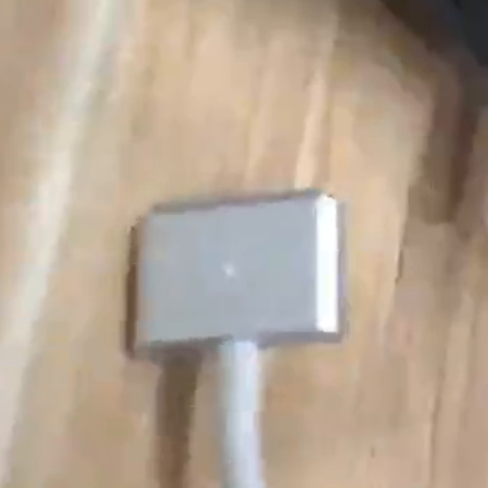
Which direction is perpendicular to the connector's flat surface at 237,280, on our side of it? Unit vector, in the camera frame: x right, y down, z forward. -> x=-0.32, y=-0.28, z=-0.90
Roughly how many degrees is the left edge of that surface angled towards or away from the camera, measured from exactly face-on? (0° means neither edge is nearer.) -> Away by 20°.
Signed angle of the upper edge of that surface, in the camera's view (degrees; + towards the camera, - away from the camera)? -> -16
